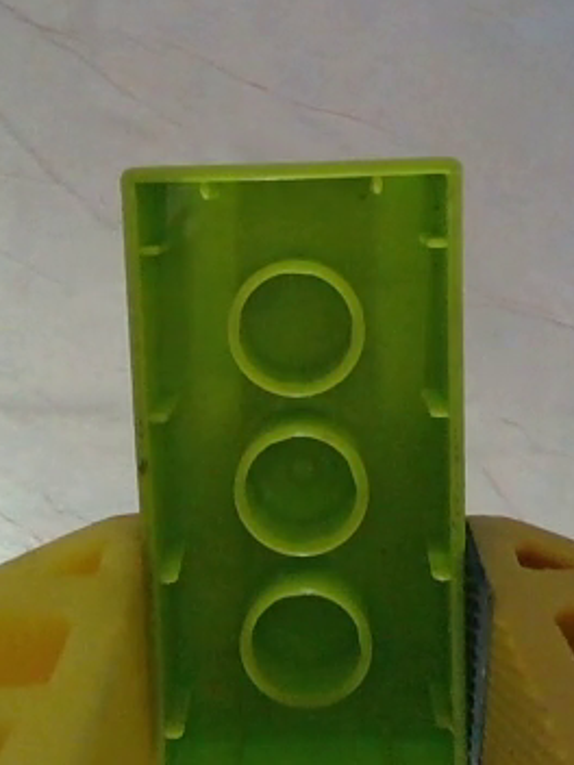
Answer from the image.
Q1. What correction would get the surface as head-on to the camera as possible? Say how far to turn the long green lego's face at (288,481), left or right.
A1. turn it right by 1 deg

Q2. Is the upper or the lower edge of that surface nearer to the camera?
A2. upper

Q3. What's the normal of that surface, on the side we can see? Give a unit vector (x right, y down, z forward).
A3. x=-0.01, y=0.20, z=-0.98

